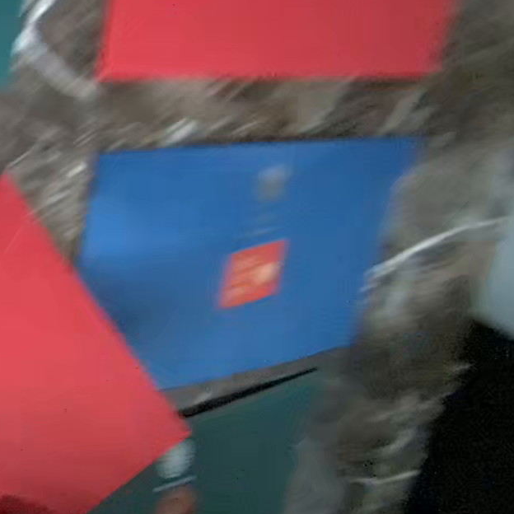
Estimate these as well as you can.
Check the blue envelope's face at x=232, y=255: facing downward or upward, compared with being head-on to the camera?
Down
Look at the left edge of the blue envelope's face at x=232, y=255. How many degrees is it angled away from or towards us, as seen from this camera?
60° towards
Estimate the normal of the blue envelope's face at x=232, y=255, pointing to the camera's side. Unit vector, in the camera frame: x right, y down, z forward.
[0.85, 0.23, -0.46]
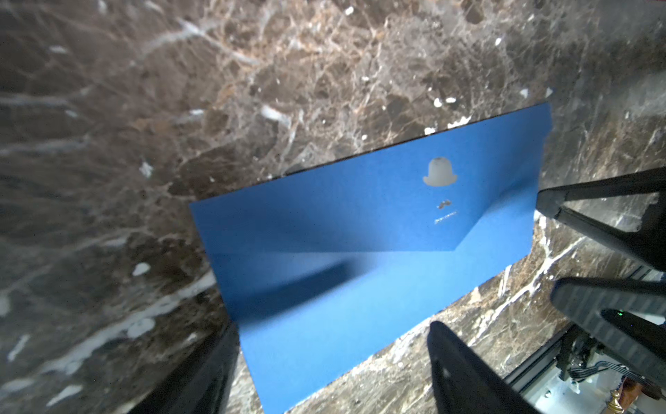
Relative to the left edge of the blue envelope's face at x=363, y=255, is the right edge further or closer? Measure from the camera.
Further
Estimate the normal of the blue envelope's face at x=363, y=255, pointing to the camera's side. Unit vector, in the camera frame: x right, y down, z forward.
[0.45, 0.28, -0.85]
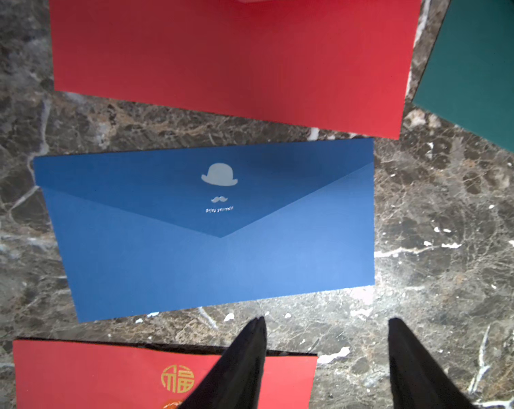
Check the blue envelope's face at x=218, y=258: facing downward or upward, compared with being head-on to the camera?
Down
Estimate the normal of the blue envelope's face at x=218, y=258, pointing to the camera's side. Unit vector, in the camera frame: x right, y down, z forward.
[-0.14, 0.23, -0.96]
